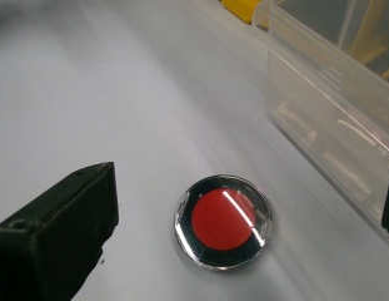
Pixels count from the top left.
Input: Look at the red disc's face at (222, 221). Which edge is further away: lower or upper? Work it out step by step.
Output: Normal (right, down, forward): x=-0.13, y=-0.55, z=-0.82
Result: the upper edge
